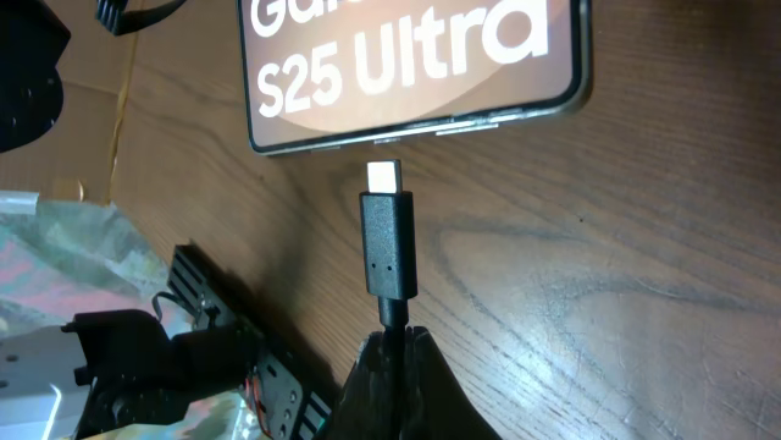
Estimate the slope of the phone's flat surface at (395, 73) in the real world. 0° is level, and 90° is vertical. 11 degrees
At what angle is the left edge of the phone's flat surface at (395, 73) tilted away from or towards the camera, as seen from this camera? away by 32 degrees
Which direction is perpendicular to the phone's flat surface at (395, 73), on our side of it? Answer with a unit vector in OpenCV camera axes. (-0.54, 0.13, -0.83)
